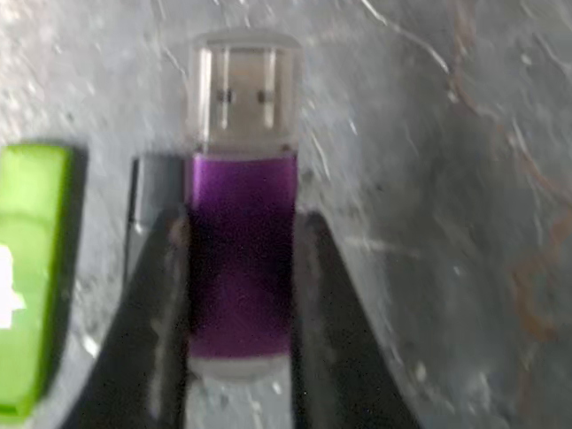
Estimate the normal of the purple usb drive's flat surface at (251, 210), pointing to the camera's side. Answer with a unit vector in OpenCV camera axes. (0.17, 0.26, -0.95)
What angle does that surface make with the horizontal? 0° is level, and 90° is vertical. 13°
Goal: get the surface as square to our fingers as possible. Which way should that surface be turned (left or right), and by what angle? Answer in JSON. {"turn": "left", "degrees": 8}
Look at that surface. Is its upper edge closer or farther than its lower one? closer
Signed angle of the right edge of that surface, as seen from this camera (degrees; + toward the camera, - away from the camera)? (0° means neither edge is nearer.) -7
